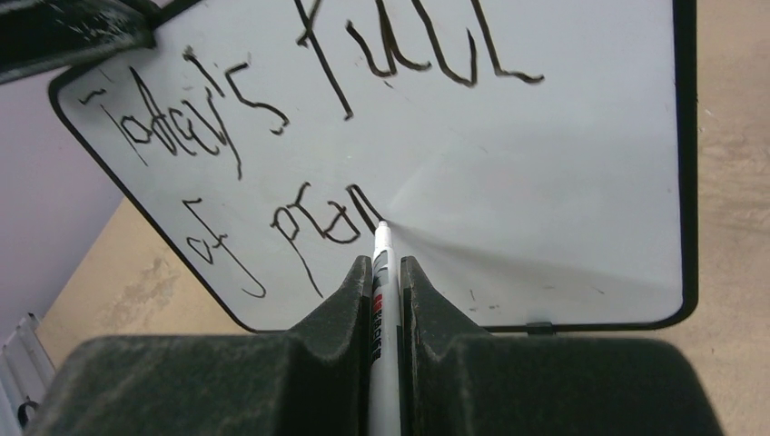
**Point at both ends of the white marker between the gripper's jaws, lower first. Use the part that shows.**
(x=386, y=435) and (x=385, y=222)

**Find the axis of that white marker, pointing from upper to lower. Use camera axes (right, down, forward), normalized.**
(0.00, 0.33, -0.94)

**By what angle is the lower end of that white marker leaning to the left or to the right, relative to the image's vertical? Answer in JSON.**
{"direction": "none", "degrees": 0}

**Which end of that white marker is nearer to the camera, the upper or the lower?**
lower

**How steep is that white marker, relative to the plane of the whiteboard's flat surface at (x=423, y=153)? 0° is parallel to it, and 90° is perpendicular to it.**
64°

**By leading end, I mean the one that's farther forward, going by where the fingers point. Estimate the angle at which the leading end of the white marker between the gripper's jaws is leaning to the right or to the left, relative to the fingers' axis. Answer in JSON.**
{"direction": "left", "degrees": 1}

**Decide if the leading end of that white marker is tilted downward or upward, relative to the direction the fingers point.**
down

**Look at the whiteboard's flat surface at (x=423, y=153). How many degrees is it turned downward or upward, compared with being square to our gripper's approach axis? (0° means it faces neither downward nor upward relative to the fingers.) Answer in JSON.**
{"direction": "up", "degrees": 8}

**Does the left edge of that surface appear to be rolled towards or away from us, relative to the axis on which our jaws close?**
away

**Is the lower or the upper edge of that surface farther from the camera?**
lower

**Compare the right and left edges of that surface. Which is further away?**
left

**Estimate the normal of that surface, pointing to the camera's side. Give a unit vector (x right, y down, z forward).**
(-0.31, 0.59, -0.75)

